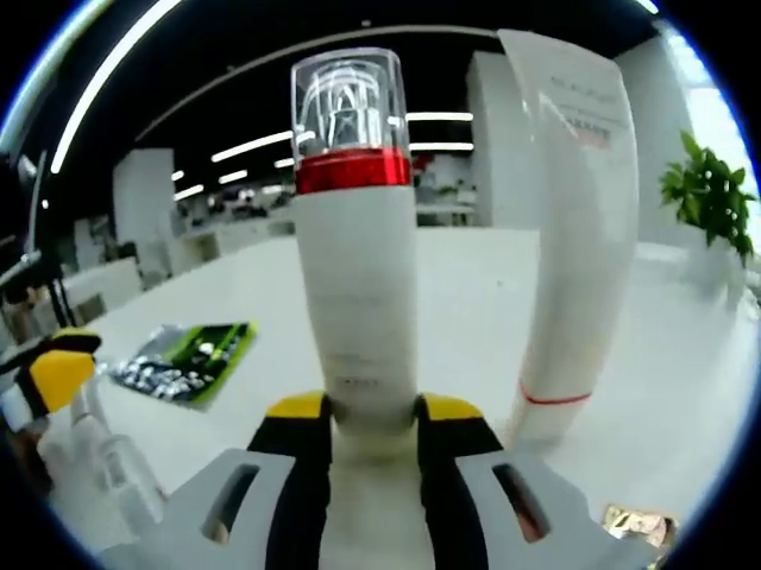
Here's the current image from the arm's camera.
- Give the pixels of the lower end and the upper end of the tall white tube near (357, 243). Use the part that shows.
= (377, 439) and (346, 49)
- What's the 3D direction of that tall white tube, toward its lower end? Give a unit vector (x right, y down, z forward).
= (0.06, 0.96, 0.28)
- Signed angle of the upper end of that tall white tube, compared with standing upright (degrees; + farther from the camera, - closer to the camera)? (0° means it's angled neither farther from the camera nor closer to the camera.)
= 3
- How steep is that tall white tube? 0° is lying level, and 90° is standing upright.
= 87°
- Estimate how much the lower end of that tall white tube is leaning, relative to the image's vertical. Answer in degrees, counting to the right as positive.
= 5
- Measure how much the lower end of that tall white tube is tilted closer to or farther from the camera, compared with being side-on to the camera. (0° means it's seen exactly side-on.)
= 12° farther
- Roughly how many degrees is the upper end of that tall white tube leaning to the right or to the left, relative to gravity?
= 0°
